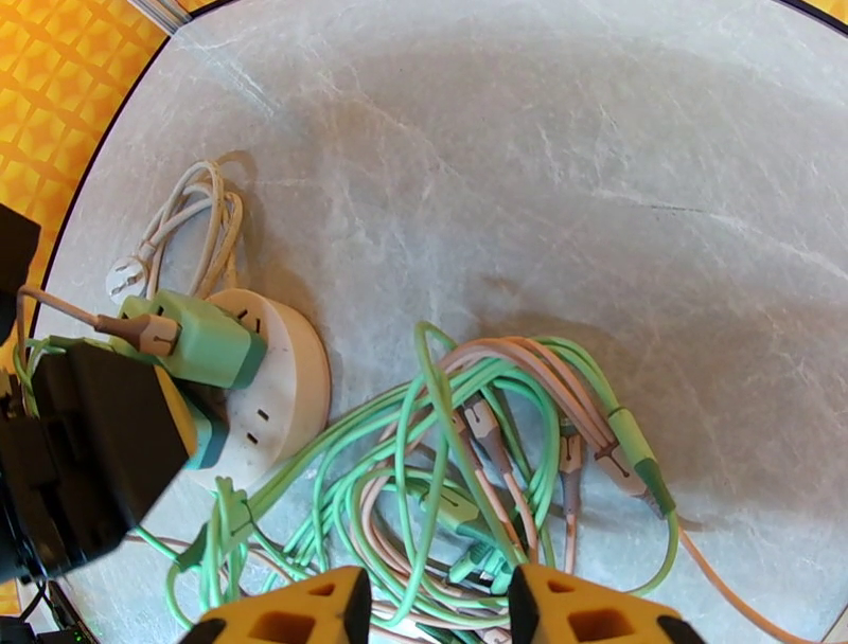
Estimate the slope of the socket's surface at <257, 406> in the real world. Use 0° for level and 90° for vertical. 5 deg
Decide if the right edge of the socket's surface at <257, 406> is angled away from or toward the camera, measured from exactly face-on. toward the camera
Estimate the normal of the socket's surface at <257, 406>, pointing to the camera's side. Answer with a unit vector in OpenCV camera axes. [-0.27, -0.25, -0.93]
